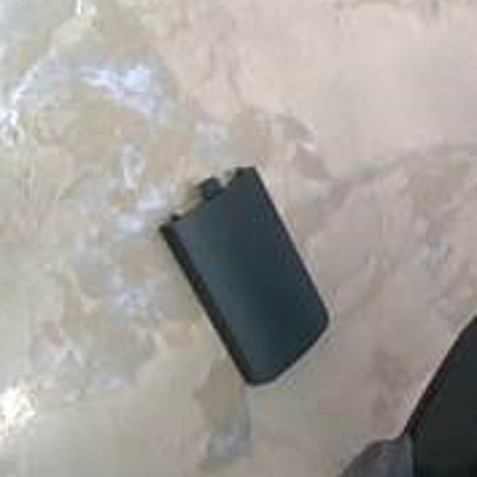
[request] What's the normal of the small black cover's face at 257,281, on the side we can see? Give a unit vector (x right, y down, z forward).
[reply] x=0.64, y=-0.12, z=-0.76
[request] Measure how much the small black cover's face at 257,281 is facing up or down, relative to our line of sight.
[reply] 7 deg up
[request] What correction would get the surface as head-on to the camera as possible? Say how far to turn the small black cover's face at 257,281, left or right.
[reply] Turn it 41 deg left
